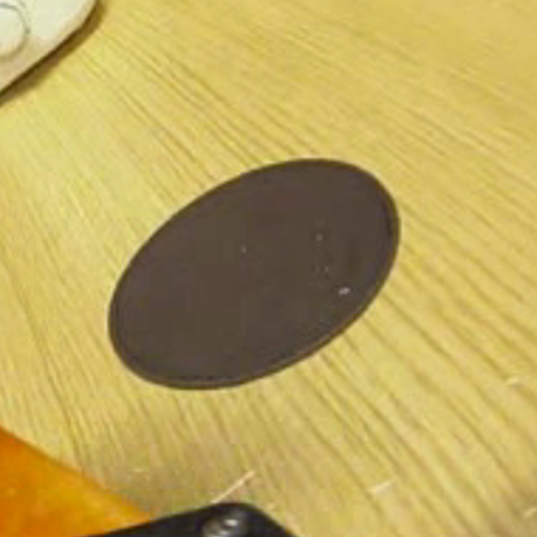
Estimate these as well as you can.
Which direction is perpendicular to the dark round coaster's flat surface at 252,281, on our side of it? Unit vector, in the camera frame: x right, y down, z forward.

[-0.34, -0.62, -0.71]

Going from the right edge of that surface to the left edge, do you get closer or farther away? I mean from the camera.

farther away

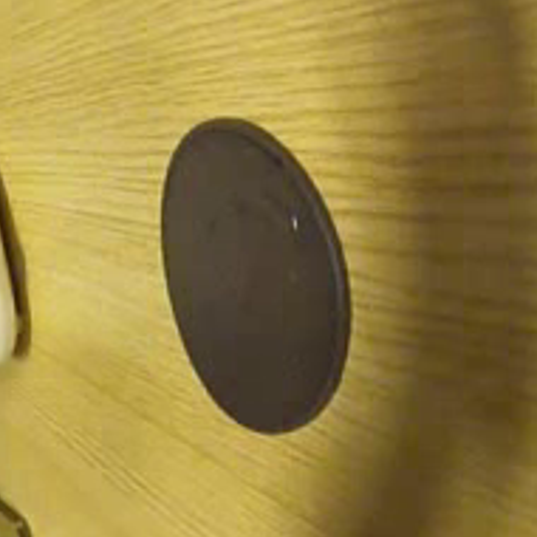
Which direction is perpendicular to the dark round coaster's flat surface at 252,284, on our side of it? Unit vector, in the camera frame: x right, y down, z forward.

[-0.83, 0.20, -0.52]

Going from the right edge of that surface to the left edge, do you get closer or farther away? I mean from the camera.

farther away

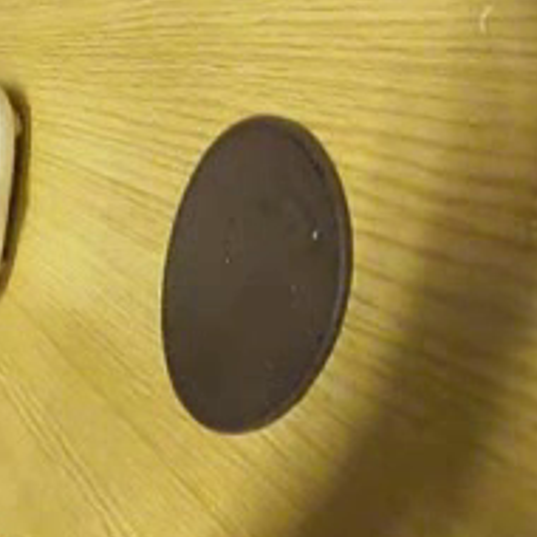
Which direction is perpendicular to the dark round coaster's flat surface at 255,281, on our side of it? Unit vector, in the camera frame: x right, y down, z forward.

[-0.84, -0.05, -0.54]

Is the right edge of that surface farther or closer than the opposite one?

closer

